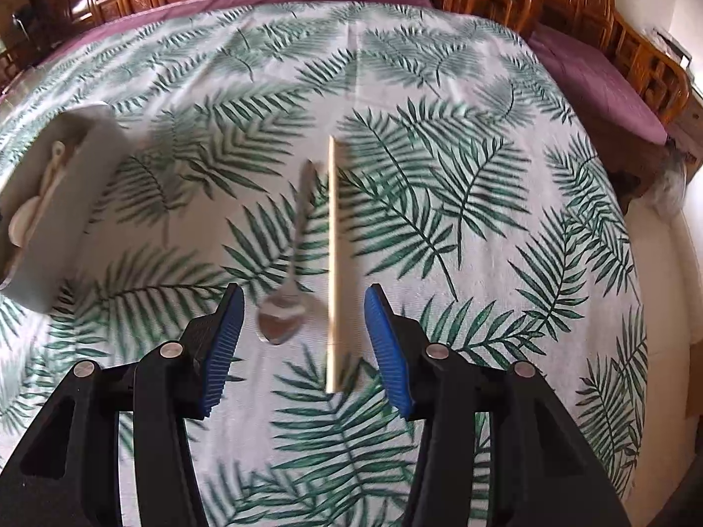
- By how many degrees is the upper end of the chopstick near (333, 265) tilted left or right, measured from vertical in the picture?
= 0 deg
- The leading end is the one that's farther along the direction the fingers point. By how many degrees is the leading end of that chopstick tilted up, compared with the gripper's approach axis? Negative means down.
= 44
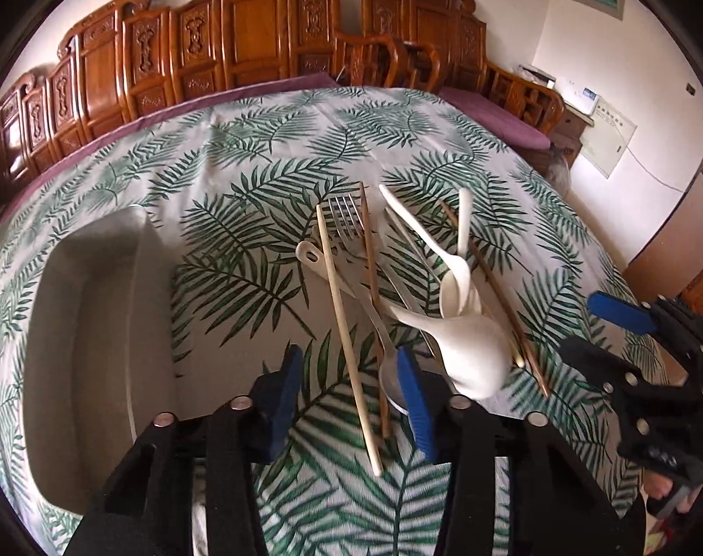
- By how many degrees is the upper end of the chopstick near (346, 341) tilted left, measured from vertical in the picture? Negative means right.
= 13
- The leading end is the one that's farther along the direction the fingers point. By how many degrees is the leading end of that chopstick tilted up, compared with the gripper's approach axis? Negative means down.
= 46
